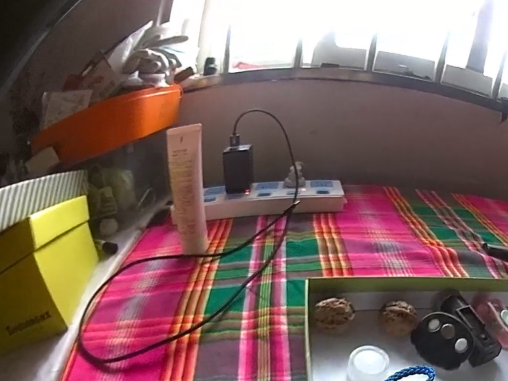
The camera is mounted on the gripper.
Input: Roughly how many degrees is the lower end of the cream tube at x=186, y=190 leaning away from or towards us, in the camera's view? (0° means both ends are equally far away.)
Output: Away by 11 degrees.
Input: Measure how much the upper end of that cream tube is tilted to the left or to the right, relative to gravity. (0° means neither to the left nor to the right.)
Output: Right by 3 degrees.
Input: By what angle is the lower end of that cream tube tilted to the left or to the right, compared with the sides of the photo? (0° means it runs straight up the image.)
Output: Right by 5 degrees.
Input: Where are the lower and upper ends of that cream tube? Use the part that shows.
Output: x=195, y=255 and x=184, y=125
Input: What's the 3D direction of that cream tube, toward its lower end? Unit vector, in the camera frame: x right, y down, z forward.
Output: x=0.06, y=0.97, z=0.22
